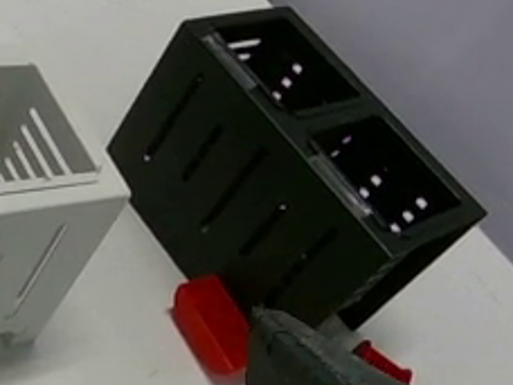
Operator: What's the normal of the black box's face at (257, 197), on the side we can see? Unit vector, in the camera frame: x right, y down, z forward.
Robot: [-0.61, 0.21, -0.76]
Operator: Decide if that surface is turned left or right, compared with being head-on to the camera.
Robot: left
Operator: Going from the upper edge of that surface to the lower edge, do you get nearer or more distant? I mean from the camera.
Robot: more distant
